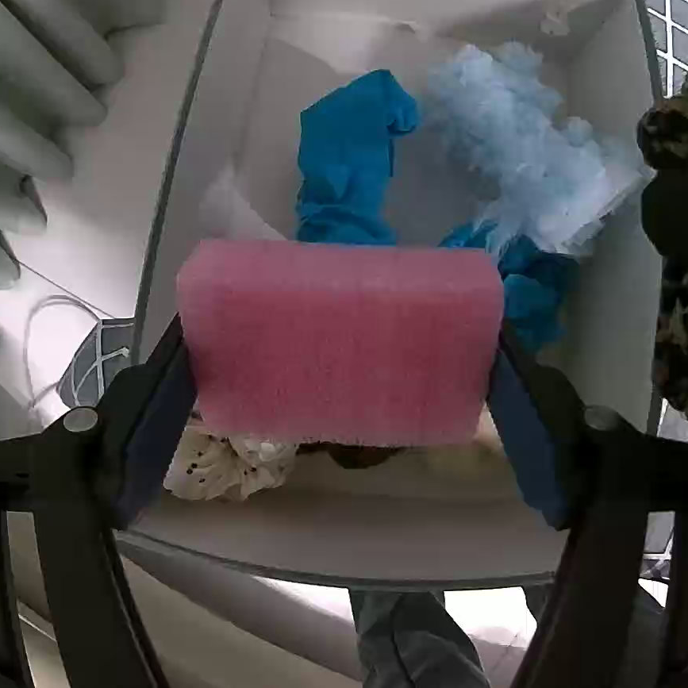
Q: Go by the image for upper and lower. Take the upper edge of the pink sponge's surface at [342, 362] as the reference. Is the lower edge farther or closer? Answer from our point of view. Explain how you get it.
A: Normal (right, down, forward): (-0.02, 0.52, -0.85)
Result: Farther
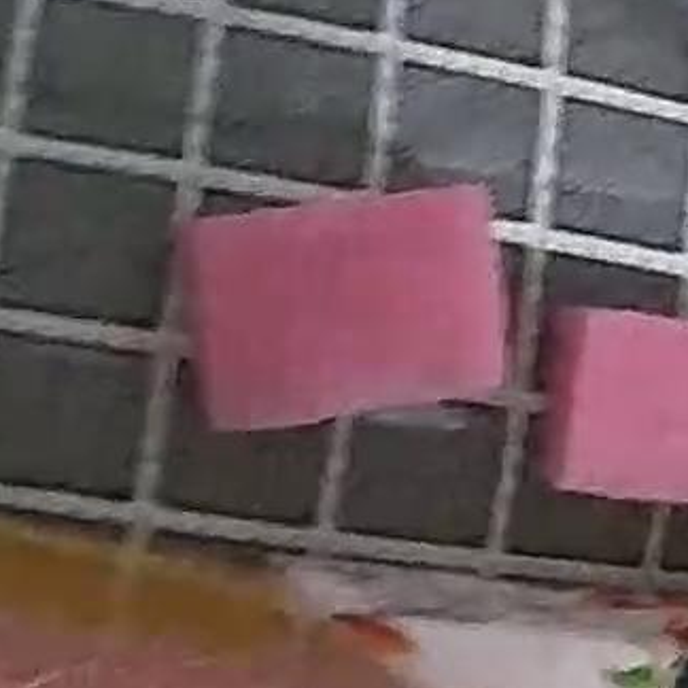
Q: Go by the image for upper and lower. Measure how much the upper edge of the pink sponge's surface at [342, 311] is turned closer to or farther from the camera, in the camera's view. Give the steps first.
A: Normal (right, down, forward): (0.23, 0.04, -0.97)
Result: 1° closer
